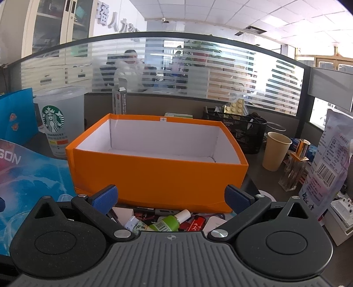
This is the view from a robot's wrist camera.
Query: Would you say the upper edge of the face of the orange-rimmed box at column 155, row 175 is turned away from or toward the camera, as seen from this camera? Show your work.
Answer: Normal (right, down, forward): x=-0.03, y=0.39, z=-0.92
Result: Toward the camera
